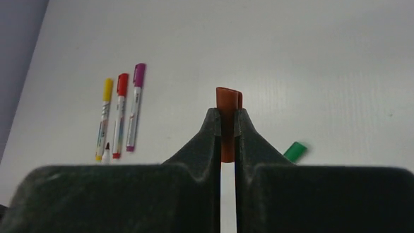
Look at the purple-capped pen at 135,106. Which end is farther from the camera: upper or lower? Upper
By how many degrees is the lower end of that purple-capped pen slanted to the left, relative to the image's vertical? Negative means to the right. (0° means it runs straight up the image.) 7
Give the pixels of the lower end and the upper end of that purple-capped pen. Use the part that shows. 129,151 and 141,63
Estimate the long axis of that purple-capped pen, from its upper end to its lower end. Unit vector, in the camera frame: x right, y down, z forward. x=-0.04, y=0.98, z=-0.21
